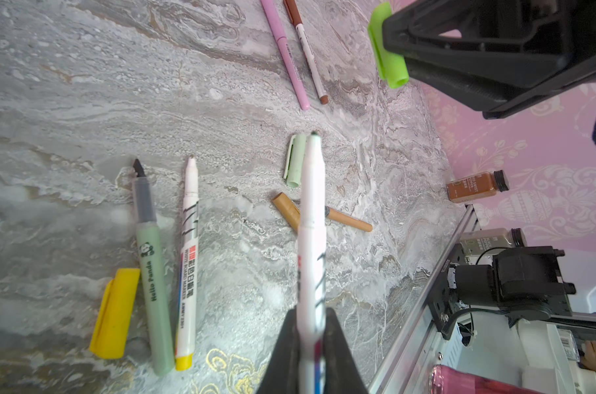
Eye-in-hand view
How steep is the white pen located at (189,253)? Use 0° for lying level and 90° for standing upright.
1°

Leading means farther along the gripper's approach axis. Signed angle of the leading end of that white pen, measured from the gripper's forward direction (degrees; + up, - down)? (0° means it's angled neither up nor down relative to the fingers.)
48

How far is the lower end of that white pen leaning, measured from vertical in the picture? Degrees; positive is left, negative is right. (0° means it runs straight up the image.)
2

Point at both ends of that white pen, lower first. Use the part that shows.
(185,369) and (192,156)

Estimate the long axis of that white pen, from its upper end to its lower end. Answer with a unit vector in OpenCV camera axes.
(0.08, 0.97, -0.25)

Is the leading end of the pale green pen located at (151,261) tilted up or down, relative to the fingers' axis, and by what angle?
Up by 56°

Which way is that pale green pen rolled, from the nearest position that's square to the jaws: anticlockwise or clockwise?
Anticlockwise

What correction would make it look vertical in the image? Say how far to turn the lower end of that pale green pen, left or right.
Turn it left by 7°

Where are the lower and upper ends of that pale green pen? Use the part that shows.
(165,374) and (138,159)

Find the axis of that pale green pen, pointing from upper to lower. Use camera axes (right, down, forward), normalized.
(0.22, 0.97, -0.13)

